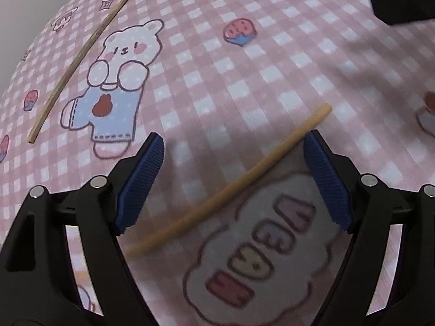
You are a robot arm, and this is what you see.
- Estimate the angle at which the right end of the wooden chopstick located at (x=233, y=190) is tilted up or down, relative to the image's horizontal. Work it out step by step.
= Ends: right (x=329, y=105); left (x=126, y=257)
Result: 37 deg up
